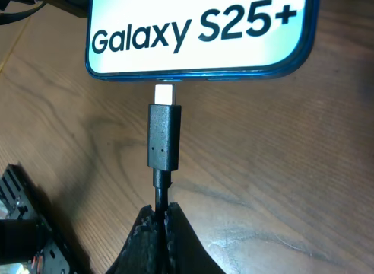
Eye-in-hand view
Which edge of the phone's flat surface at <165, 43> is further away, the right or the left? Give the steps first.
Normal (right, down, forward): x=-0.39, y=0.02, z=-0.92
Result: the left edge

